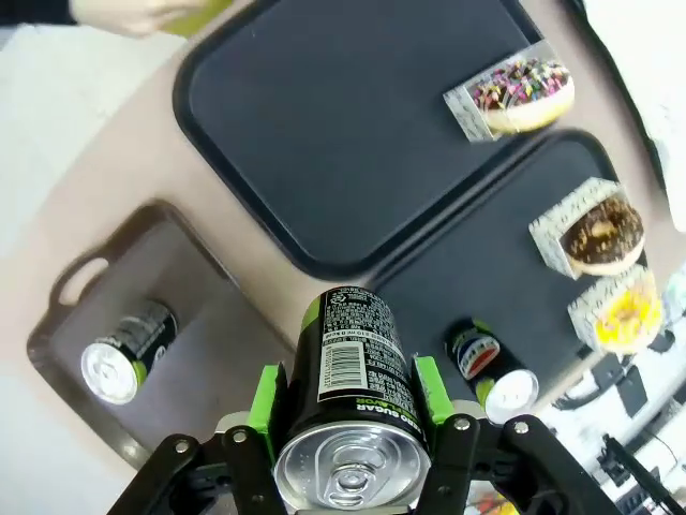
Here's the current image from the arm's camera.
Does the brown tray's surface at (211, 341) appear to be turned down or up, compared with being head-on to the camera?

down

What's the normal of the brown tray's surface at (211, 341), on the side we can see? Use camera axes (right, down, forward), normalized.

(0.08, 0.25, -0.96)

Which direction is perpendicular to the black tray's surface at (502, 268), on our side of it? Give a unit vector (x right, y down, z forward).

(0.09, 0.25, -0.96)

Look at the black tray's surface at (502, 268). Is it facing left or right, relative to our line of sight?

right

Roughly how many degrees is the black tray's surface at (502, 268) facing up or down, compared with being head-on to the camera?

down by 18 degrees

